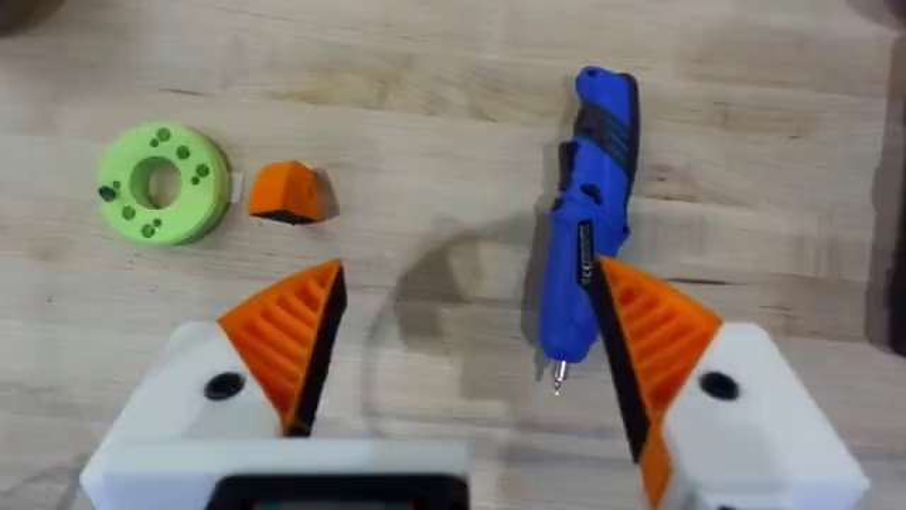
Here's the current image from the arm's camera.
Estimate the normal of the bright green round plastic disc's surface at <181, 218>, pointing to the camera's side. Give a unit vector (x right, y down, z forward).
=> (-0.03, -0.02, -1.00)
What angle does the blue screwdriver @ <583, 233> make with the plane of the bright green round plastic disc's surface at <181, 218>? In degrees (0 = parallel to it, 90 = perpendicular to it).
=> 2 degrees
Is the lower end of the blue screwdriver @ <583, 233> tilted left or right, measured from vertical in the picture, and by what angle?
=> 12 degrees left
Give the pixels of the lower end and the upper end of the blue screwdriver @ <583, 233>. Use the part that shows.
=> <551, 391> and <616, 69>
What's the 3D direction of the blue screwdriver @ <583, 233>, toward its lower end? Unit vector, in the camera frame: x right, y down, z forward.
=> (-0.22, 0.97, -0.05)
